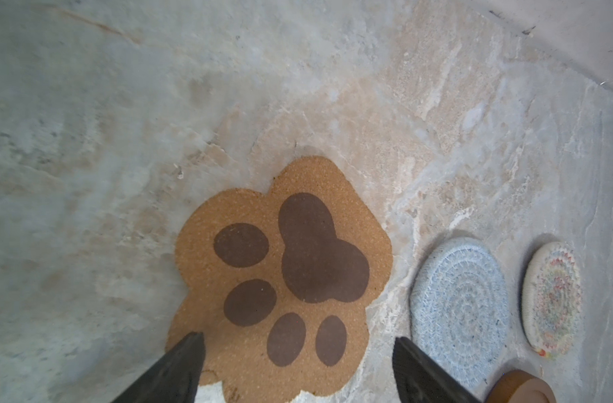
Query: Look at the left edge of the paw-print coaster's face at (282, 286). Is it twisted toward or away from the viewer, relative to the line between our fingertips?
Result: Toward the viewer.
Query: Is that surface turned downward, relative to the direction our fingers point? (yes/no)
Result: No.
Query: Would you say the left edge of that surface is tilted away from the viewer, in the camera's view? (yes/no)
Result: No.
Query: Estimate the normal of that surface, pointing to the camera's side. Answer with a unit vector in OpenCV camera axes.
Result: [0.38, -0.05, -0.92]
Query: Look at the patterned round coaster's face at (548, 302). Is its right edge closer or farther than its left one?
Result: Farther.
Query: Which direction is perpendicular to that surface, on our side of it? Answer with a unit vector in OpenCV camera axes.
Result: [0.37, -0.07, -0.92]
